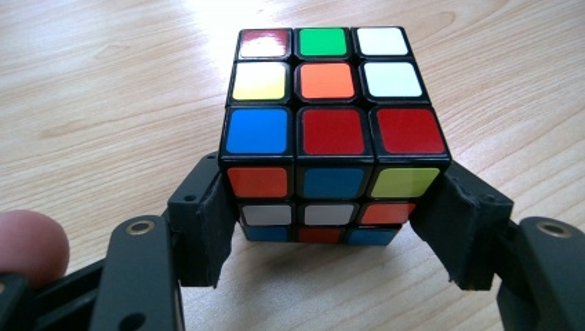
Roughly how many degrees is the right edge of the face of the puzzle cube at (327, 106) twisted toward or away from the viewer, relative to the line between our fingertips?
Toward the viewer by 1 degree.
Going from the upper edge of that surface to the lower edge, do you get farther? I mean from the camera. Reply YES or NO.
NO
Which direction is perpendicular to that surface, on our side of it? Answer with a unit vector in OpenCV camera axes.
(-0.02, -0.52, -0.85)
